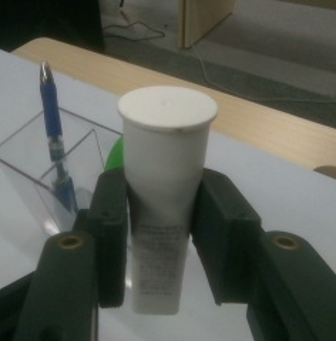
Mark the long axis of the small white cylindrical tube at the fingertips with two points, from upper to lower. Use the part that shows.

<171, 87> and <153, 314>

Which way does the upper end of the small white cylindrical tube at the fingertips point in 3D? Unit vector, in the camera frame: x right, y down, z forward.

[0.07, -0.79, -0.61]

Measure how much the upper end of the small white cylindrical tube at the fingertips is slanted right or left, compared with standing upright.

Right by 5 deg

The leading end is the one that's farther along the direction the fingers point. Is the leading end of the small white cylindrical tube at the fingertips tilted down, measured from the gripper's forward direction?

Yes

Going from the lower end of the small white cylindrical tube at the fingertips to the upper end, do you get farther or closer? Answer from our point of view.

Closer

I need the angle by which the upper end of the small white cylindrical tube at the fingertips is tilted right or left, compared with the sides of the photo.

Right by 5 deg

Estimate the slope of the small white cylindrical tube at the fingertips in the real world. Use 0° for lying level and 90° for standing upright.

78 deg

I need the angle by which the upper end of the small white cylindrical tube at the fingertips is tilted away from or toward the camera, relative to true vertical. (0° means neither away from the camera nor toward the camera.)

Away by 12 deg

